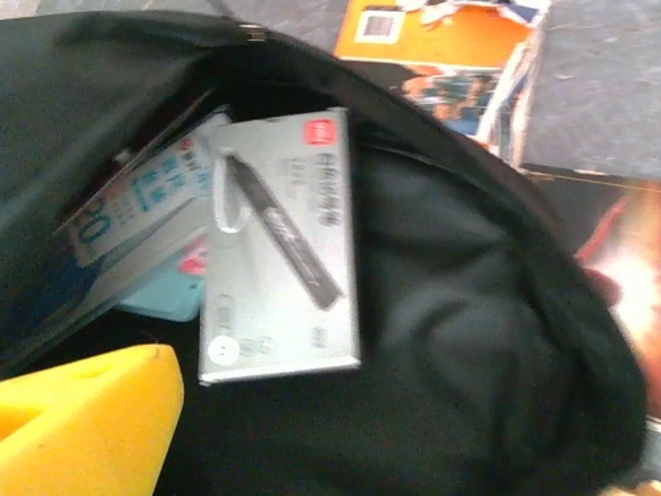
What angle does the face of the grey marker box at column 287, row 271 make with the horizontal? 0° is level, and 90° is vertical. 7 degrees
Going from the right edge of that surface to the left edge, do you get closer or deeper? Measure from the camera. Deeper
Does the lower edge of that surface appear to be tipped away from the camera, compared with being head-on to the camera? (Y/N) N
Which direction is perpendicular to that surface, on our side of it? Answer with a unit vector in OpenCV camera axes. [-0.29, -0.19, -0.94]
